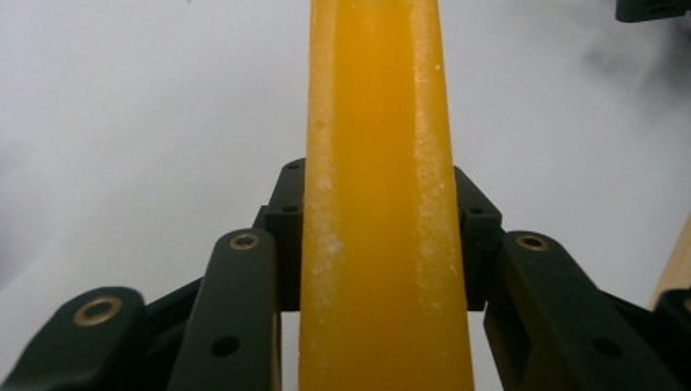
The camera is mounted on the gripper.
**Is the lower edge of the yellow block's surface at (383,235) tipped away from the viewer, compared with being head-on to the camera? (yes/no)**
No.

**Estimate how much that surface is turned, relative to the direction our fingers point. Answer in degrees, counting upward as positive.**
34

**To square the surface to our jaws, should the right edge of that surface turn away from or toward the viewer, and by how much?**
Turn it away from the viewer by 2°.

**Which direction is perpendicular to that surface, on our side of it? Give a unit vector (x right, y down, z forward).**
[-0.03, -0.29, -0.96]

